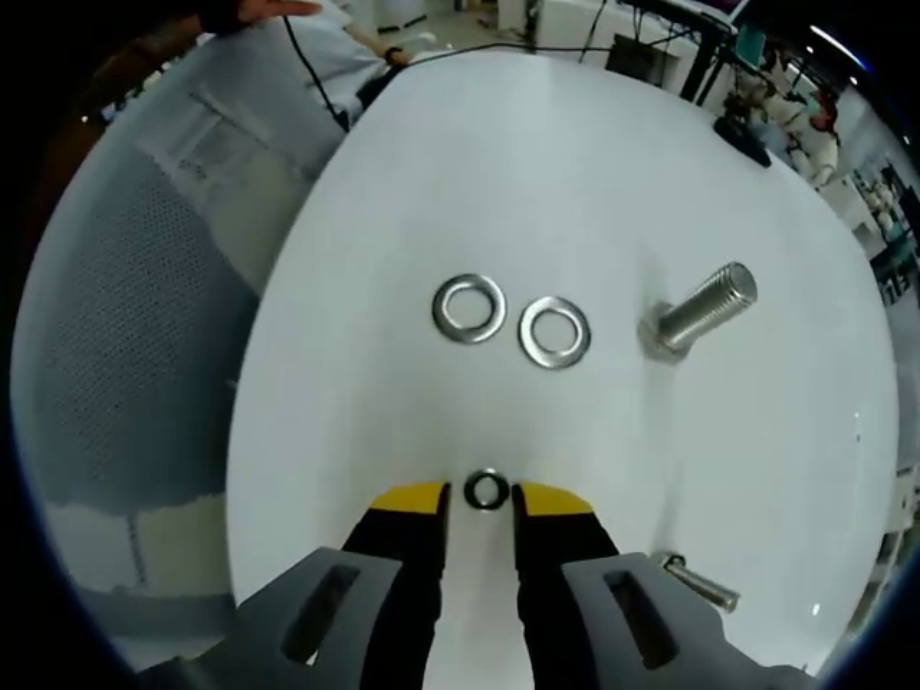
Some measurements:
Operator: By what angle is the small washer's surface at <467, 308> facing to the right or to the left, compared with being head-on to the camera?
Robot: 2 deg left
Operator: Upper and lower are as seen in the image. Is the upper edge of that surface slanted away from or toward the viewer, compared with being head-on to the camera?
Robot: Away
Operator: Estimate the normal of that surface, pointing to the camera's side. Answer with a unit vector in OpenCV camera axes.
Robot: x=-0.05, y=-0.30, z=-0.95
